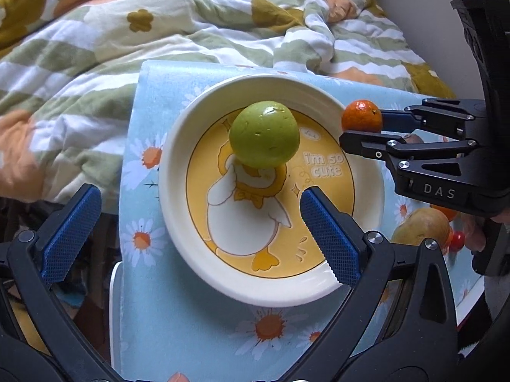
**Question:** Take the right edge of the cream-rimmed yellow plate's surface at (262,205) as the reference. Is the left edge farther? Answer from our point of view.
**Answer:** Nope.

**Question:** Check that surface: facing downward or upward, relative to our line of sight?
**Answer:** Up.

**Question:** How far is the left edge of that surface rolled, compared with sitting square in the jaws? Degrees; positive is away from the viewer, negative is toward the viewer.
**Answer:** -4

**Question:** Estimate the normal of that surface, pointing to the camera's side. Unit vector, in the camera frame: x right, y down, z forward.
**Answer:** (0.29, -0.23, -0.93)

